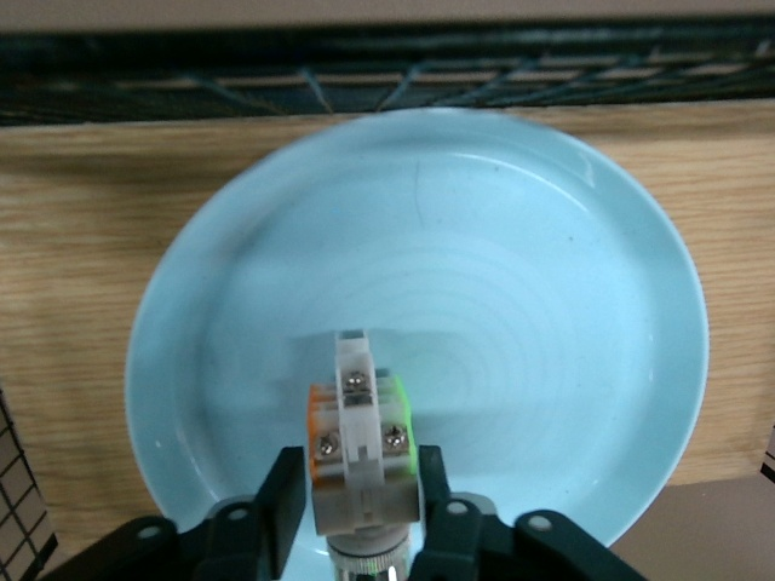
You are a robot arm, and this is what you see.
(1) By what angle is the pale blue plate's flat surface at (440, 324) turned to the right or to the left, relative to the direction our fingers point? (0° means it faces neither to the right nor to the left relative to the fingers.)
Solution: 5° to the right
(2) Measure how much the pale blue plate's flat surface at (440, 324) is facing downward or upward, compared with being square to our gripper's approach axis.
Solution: 15° downward
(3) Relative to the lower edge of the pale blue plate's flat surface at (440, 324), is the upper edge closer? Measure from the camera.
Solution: yes
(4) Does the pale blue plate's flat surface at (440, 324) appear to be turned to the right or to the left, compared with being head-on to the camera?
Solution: to the right
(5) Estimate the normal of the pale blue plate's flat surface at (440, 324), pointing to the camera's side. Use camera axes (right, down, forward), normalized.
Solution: x=0.09, y=0.34, z=-0.94
